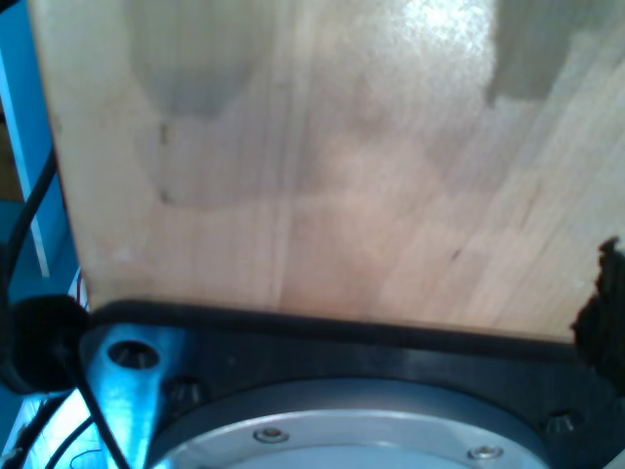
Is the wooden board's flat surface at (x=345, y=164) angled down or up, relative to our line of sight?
down
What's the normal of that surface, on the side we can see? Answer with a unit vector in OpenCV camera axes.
x=-0.01, y=0.67, z=-0.74
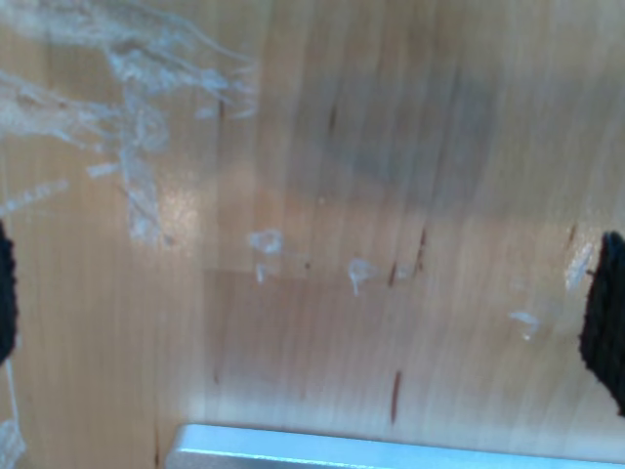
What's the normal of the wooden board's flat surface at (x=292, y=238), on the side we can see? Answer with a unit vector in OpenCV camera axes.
x=-0.09, y=0.48, z=-0.87
